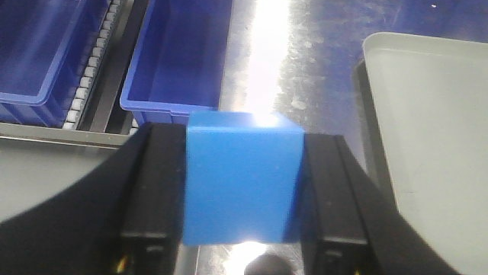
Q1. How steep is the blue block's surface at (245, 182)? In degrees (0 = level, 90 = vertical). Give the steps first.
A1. Normal (right, down, forward): (0.13, 0.46, -0.88)
Up: (0.07, -0.56, -0.83)
Result: 61 deg

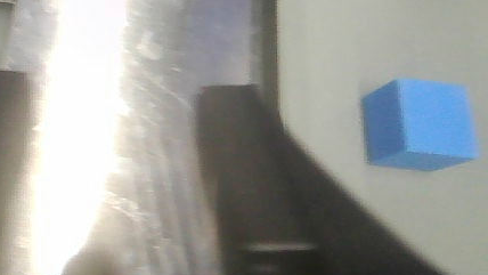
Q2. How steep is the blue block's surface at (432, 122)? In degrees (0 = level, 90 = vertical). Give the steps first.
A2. Normal (right, down, forward): (0.30, -0.19, -0.93)
Up: (0.33, -0.22, -0.92)
Result: 3 deg

